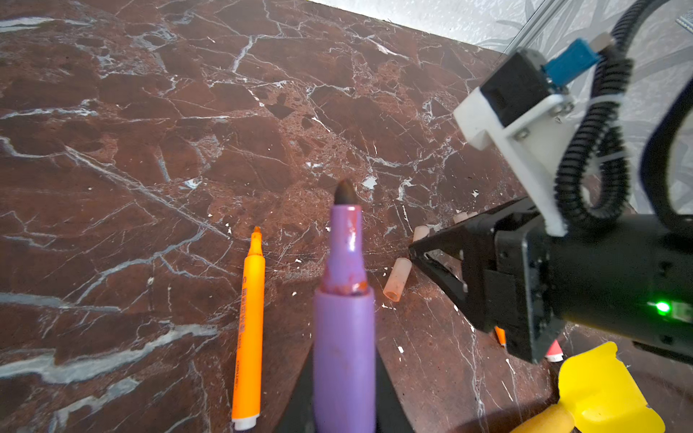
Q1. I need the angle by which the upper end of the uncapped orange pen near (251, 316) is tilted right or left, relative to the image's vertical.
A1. right by 3 degrees

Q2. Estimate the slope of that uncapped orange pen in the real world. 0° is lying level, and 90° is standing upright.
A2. 1 degree

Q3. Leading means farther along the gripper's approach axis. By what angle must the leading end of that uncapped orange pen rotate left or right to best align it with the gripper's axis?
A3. turn it right by 7 degrees

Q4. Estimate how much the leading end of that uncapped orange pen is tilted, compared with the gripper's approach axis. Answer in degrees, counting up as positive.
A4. 36

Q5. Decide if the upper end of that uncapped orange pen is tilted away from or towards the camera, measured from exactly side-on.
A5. away

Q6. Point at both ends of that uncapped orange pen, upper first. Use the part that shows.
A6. (256, 226) and (245, 430)

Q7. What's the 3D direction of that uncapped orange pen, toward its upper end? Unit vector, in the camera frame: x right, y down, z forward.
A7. (-0.12, -0.88, 0.46)

